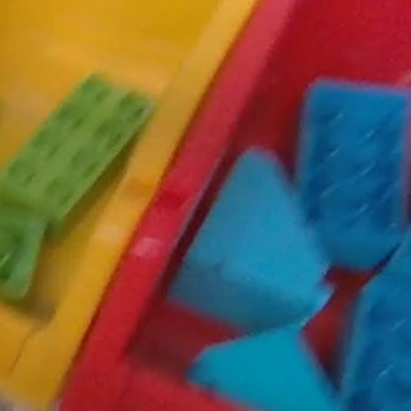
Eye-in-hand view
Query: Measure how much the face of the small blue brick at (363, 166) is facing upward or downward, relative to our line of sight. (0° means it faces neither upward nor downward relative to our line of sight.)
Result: Up by 32 degrees
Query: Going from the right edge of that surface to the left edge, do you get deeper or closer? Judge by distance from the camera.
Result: Closer
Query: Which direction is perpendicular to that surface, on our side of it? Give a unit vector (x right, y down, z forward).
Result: (0.14, -0.48, -0.86)
